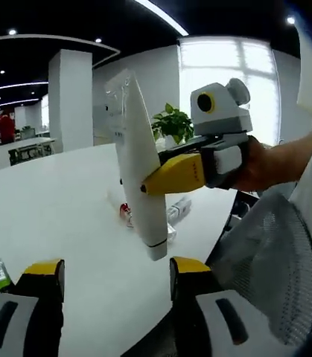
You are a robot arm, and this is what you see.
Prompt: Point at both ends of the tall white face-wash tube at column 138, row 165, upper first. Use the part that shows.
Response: column 115, row 72 and column 153, row 260

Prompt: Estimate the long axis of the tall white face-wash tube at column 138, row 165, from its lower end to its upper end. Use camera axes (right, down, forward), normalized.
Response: (-0.14, -0.92, -0.38)

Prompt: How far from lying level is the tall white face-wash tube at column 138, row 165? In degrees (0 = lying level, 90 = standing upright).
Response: 77 deg.

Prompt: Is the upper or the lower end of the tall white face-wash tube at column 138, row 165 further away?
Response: Lower.

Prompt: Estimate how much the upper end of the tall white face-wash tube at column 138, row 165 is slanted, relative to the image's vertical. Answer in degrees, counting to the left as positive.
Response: 11

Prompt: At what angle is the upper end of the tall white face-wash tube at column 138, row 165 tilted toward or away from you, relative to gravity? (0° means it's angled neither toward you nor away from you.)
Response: Toward by 1 deg.

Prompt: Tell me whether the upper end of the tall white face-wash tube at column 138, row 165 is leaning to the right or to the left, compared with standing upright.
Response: Left.

